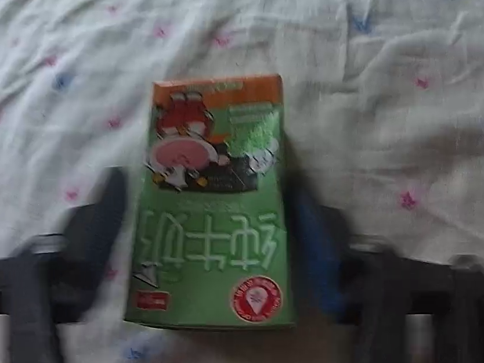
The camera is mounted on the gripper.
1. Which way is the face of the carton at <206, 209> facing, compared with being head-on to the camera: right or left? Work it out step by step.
Normal (right, down, forward): [-0.10, -0.29, -0.95]
Result: left
